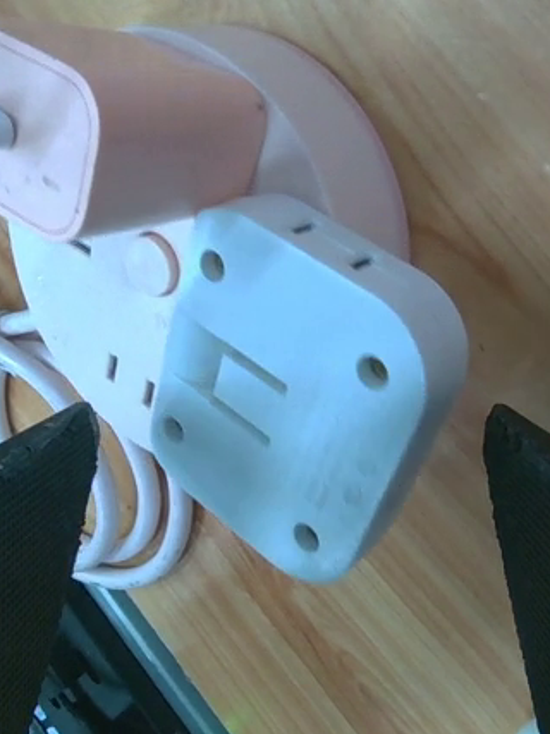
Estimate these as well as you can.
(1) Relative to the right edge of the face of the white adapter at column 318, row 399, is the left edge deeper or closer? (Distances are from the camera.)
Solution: deeper
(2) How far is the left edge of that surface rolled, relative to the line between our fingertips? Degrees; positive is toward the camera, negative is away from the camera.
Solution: -34
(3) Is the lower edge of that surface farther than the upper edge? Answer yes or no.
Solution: yes
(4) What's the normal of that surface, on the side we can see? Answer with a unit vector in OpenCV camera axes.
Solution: [-0.61, 0.32, -0.72]
